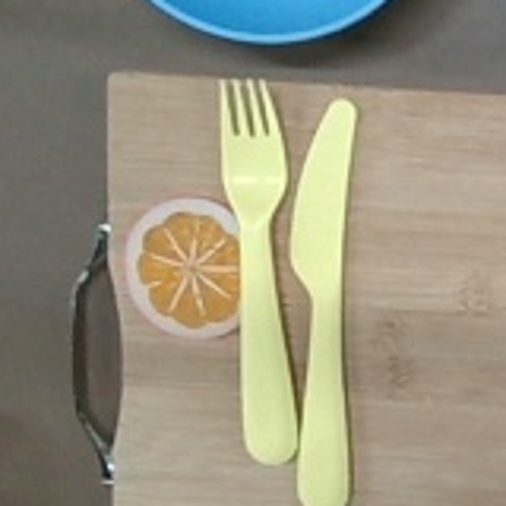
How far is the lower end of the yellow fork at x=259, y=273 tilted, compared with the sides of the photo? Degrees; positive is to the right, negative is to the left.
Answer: 3
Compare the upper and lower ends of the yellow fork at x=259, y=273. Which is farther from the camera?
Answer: the lower end
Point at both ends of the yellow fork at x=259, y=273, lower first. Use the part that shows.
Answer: x=269, y=464 and x=249, y=80
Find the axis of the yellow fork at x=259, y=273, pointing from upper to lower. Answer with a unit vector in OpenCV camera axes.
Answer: [0.05, 0.99, 0.13]
